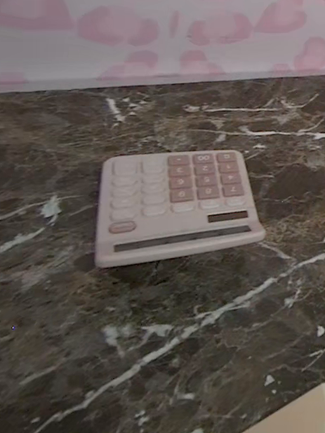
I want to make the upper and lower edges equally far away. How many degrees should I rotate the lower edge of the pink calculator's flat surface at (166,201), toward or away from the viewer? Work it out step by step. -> Normal (right, down, forward): x=0.04, y=-0.76, z=-0.65
Result: turn it away from the viewer by 51°
